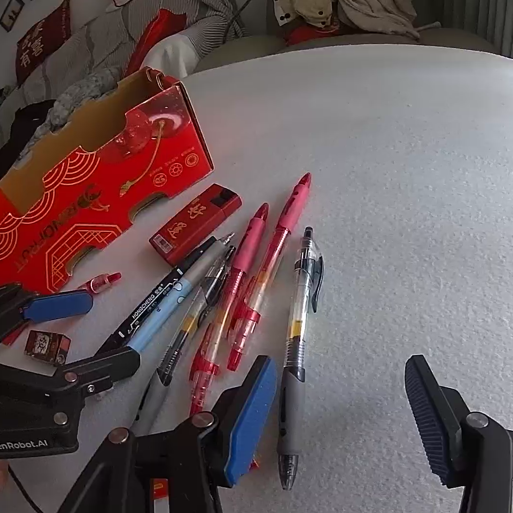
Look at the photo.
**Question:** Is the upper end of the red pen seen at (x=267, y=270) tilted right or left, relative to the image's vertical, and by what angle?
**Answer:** right by 22 deg

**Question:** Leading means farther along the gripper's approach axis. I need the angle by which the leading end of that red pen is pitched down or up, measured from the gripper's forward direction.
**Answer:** up by 46 deg

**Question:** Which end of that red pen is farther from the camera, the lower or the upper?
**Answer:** upper

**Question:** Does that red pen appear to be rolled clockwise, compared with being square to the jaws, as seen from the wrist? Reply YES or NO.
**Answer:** YES

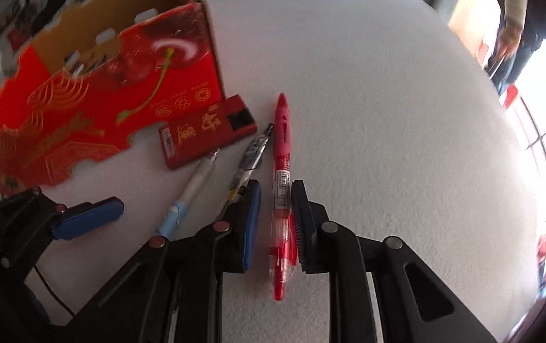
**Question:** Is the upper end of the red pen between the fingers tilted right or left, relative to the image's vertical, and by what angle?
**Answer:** 0 deg

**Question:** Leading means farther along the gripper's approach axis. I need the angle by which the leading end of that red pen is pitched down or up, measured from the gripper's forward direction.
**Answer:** up by 42 deg

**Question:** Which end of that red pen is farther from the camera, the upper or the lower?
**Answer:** upper

